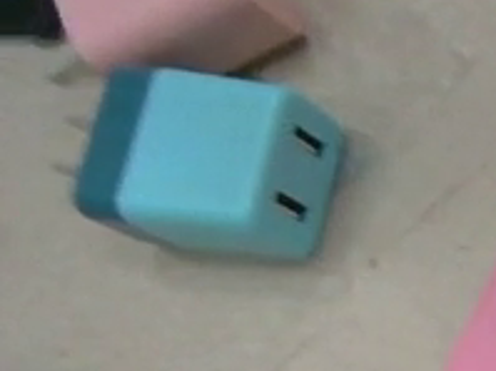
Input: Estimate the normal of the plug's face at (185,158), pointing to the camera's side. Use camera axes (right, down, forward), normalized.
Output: x=-0.52, y=-0.36, z=-0.77
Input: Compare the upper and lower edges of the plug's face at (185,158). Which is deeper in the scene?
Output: Upper
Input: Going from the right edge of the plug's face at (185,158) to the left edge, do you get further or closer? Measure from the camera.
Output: Further
